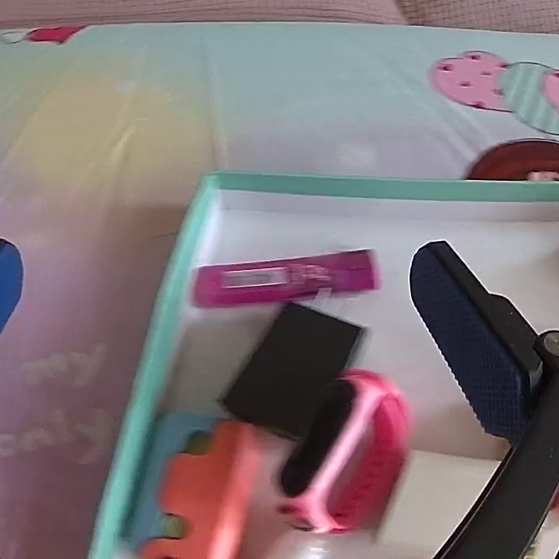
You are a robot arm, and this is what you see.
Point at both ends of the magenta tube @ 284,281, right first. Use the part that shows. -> 376,266 and 191,291
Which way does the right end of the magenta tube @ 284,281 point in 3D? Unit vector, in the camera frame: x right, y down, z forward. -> (0.99, -0.12, -0.02)
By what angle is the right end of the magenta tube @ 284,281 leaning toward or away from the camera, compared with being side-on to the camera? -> 1° toward
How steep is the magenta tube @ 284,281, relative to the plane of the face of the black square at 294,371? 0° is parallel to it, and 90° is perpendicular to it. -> 2°
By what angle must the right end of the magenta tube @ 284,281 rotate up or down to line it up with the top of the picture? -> Turn it 8° down
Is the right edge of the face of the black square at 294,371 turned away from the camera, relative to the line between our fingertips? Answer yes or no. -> No
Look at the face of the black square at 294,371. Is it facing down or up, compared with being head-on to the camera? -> Up
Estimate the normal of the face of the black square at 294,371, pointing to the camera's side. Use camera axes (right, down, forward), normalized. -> (-0.04, -0.46, -0.89)
